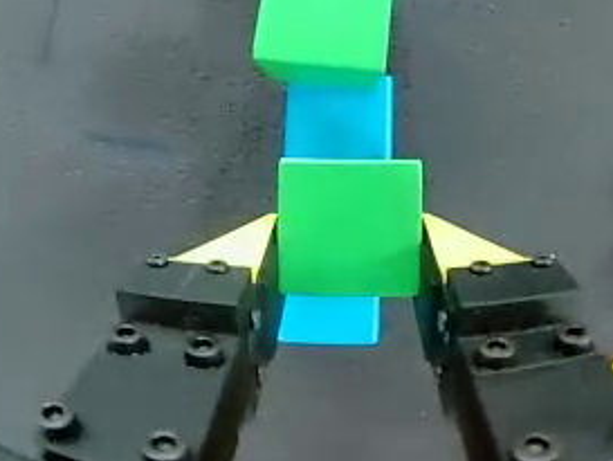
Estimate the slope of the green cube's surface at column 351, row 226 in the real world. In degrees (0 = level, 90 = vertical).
2 deg

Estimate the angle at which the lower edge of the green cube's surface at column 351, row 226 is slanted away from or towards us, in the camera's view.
6 deg away

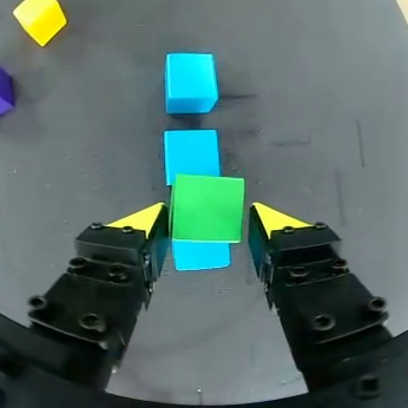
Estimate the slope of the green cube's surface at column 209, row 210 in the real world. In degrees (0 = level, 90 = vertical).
2 deg

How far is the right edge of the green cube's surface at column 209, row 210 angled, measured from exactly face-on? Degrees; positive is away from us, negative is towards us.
8

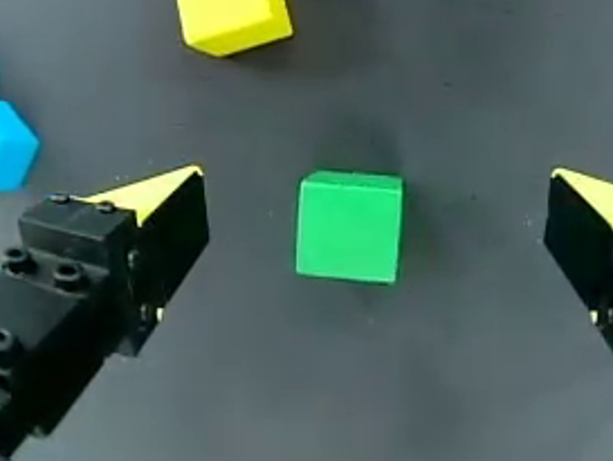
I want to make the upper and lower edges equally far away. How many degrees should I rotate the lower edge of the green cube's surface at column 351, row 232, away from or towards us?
turn it 15 deg towards us

